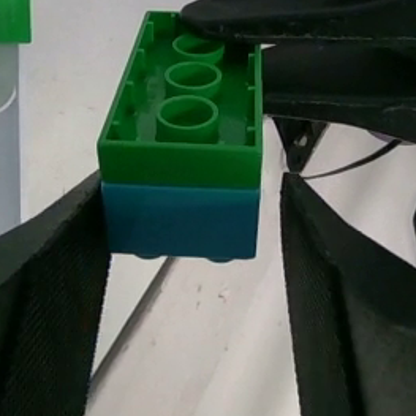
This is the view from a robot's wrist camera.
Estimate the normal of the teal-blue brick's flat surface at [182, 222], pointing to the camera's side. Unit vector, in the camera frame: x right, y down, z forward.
[-0.08, 0.67, -0.74]

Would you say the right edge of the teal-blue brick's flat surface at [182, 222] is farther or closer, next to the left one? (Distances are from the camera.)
closer

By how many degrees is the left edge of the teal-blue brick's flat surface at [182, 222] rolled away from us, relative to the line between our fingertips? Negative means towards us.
3

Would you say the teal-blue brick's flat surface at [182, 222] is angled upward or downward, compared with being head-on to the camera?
down

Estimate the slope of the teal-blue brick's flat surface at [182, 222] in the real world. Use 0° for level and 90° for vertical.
64 degrees

